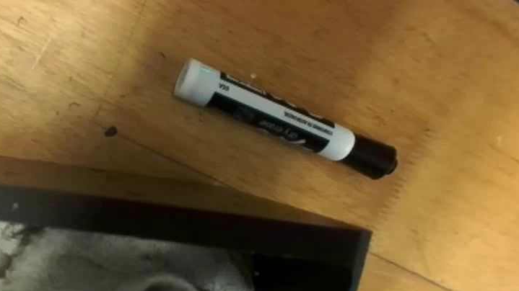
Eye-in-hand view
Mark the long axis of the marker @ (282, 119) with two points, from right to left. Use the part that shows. (394, 169) and (180, 73)
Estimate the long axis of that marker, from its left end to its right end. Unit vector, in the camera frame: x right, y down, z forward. x=0.83, y=0.39, z=0.39
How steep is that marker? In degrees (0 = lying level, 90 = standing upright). 2 deg.
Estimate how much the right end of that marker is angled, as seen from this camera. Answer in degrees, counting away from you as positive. 25
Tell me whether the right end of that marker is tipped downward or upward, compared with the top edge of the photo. Downward.
